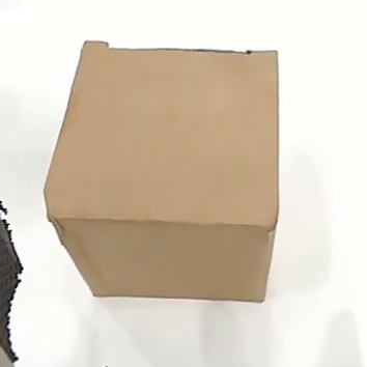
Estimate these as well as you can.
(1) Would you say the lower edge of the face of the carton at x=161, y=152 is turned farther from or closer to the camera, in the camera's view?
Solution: closer
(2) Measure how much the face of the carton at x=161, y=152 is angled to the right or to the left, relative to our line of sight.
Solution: left by 7 degrees
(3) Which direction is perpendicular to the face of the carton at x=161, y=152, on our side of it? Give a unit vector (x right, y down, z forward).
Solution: [-0.07, -0.45, -0.89]
